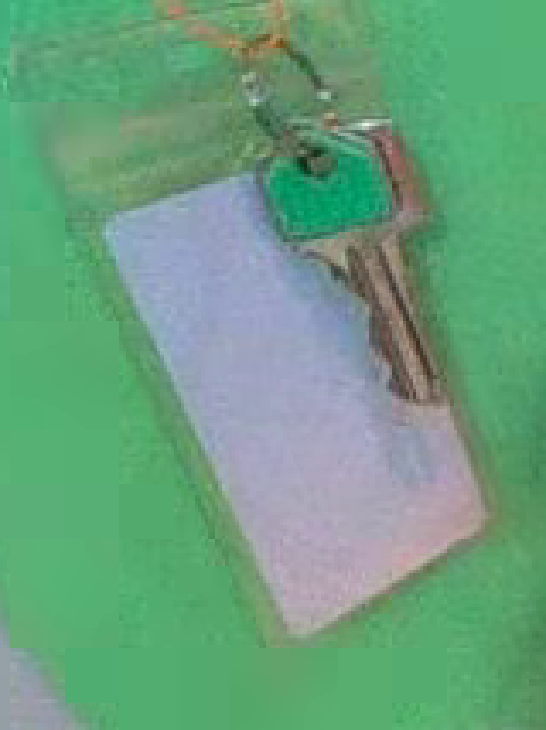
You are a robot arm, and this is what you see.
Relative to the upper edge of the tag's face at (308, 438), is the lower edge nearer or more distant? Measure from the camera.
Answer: More distant
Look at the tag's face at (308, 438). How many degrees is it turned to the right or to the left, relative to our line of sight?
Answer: To the right by 25°
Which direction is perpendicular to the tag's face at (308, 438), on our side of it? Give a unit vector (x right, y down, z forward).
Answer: [0.40, 0.12, -0.91]
